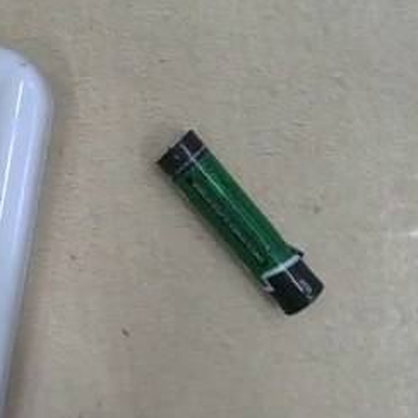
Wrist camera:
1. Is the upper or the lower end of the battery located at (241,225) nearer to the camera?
The upper end.
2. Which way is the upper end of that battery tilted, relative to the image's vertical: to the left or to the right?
To the left.
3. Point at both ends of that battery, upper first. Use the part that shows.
(174,144) and (308,305)
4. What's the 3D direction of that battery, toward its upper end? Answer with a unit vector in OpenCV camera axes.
[-0.65, -0.76, -0.10]
